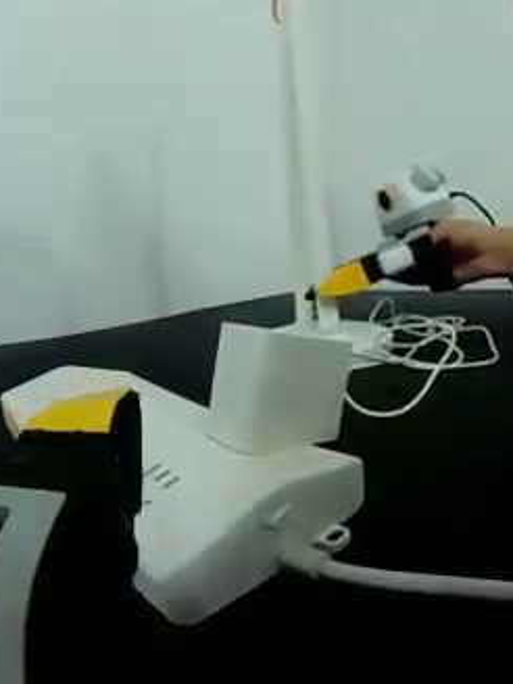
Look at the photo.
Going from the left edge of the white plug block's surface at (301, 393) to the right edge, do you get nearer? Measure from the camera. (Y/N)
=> N
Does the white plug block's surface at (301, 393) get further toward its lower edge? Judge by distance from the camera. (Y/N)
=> Y
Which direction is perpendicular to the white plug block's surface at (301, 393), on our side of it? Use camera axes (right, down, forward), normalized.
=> [0.68, 0.17, -0.72]
